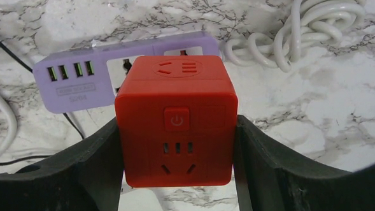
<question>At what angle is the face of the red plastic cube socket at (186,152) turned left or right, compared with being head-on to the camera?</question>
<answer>3 degrees right</answer>
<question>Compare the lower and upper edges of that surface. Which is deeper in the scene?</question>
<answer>lower</answer>
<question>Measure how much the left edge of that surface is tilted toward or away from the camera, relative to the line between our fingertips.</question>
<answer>4 degrees toward</answer>
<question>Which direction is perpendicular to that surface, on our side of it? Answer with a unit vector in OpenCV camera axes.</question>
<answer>(0.04, 0.45, -0.89)</answer>
